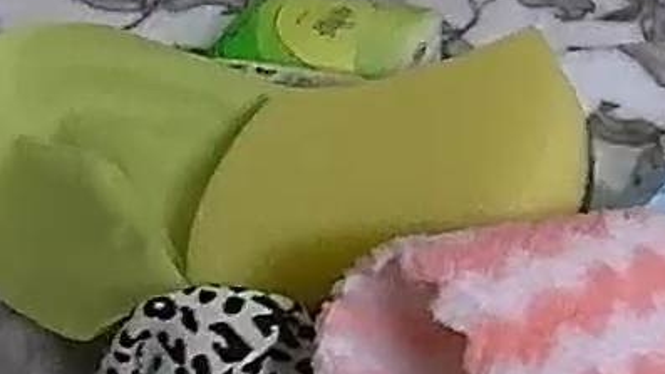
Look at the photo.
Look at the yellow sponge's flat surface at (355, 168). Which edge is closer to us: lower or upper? The lower edge
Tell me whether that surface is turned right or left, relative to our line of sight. Left
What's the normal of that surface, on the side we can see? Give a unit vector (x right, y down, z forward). x=-0.47, y=-0.63, z=-0.62
